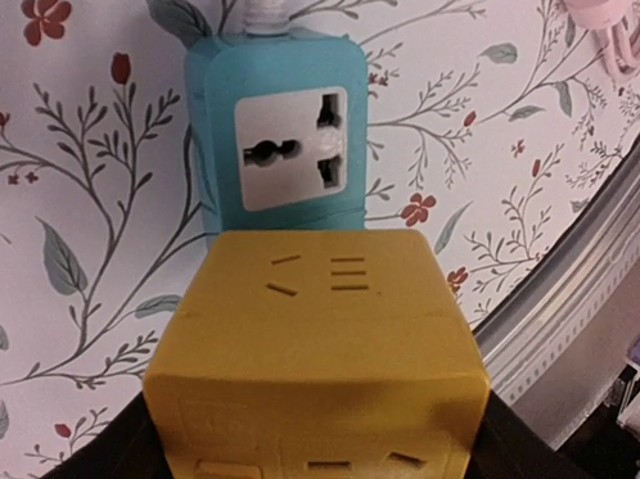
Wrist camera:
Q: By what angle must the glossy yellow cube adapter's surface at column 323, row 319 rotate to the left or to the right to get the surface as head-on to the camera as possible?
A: turn it right by 1°
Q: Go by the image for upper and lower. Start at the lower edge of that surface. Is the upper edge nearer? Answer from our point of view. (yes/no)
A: no
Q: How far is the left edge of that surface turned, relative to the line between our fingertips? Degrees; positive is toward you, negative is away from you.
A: -1
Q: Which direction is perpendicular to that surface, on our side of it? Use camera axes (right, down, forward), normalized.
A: [-0.01, -0.90, -0.44]
